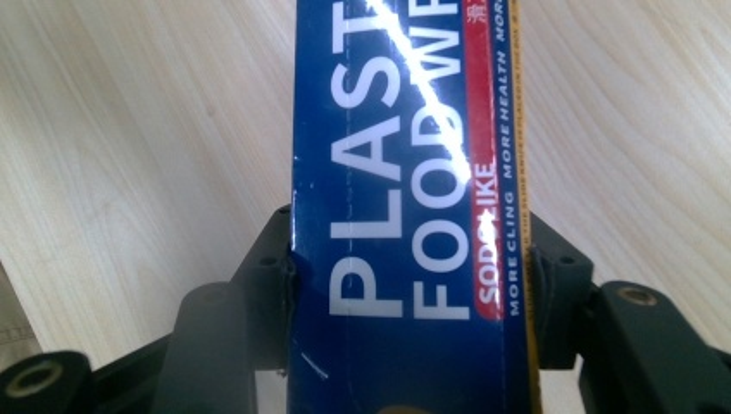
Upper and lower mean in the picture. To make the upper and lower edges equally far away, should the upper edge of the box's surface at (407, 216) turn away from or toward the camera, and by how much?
Turn it toward the camera by 3 degrees
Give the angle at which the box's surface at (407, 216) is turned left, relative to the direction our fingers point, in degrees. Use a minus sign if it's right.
8
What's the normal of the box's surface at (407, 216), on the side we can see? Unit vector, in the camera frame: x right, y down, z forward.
x=-0.12, y=-0.08, z=-0.99
